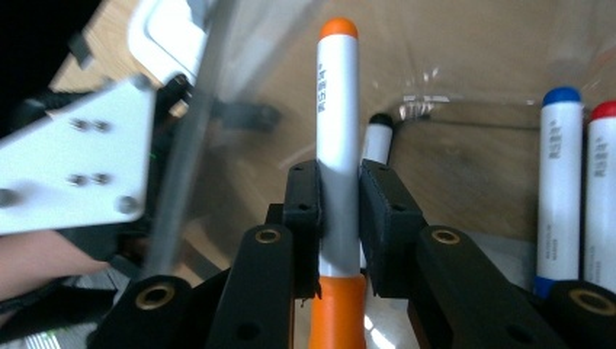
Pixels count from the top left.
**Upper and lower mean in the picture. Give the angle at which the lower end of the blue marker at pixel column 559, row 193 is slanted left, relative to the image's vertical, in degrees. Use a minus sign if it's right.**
2

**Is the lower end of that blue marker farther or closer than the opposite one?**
closer

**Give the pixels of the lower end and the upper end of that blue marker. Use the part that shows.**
column 555, row 300 and column 562, row 87

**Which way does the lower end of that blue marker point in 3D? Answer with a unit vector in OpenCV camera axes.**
(-0.14, 0.98, -0.13)

